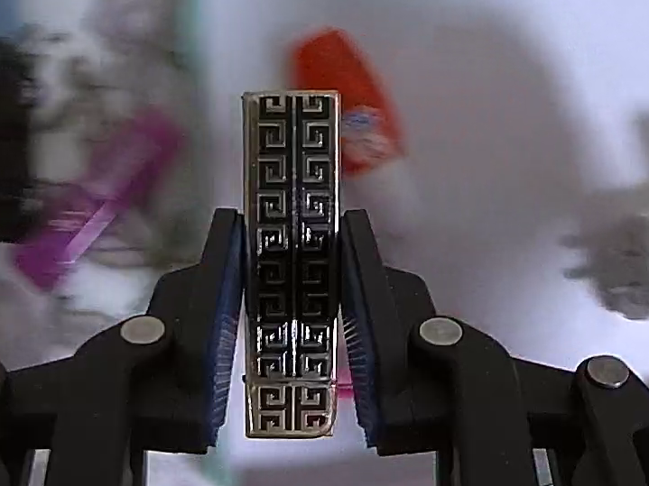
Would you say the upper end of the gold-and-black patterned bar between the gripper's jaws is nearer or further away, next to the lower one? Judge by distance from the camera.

nearer

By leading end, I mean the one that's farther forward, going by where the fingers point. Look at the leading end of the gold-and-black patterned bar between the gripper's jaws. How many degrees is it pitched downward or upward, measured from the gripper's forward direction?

upward by 66 deg

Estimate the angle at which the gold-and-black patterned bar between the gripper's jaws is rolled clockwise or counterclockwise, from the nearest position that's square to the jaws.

clockwise by 1 deg

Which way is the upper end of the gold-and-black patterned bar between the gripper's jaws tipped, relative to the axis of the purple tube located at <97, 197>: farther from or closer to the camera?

closer to the camera

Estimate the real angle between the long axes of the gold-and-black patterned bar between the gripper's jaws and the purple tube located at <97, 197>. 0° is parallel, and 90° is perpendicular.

40 deg

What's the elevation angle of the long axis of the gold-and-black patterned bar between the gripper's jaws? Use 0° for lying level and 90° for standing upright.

13 deg

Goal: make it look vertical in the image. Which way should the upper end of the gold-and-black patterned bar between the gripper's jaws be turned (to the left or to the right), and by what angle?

turn it to the left by 1 deg

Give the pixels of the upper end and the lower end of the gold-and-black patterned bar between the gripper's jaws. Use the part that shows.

<296, 91> and <289, 437>

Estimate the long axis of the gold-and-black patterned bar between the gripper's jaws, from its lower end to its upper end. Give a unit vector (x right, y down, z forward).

x=0.02, y=-0.99, z=-0.14

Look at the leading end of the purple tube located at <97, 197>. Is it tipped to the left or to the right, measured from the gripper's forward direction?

to the right

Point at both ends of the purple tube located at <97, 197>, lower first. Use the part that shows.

<28, 277> and <168, 117>

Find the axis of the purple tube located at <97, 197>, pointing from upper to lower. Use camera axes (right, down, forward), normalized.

x=-0.59, y=0.79, z=-0.18

